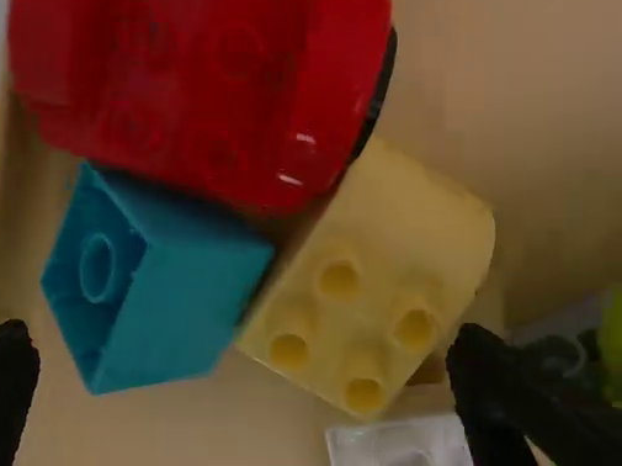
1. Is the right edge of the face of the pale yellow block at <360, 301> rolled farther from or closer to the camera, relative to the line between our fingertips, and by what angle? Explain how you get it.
Normal (right, down, forward): x=0.05, y=0.33, z=-0.94
Line between the fingertips: x=0.99, y=-0.01, z=0.14
Result: closer by 5 degrees
